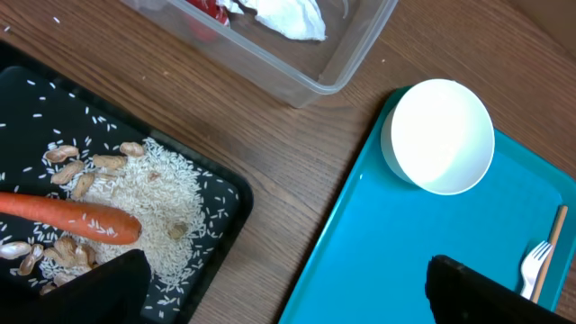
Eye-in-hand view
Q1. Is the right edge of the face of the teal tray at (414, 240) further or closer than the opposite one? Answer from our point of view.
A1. further

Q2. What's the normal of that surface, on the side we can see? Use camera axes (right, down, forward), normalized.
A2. x=0.19, y=-0.08, z=-0.98

